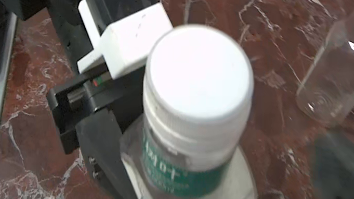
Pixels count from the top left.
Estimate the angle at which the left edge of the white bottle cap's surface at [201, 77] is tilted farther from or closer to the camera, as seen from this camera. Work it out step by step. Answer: Normal (right, down, forward): (0.07, -0.38, -0.92)
Result: Closer to the camera by 8°
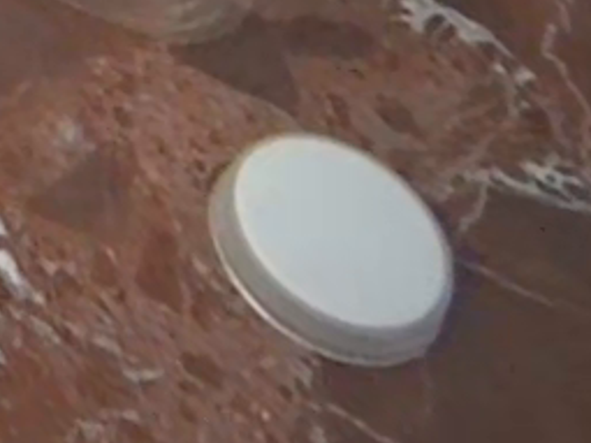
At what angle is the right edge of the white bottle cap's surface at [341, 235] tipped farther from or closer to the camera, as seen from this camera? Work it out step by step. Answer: Normal (right, down, forward): (0.22, -0.44, -0.87)
Result: Farther from the camera by 15°
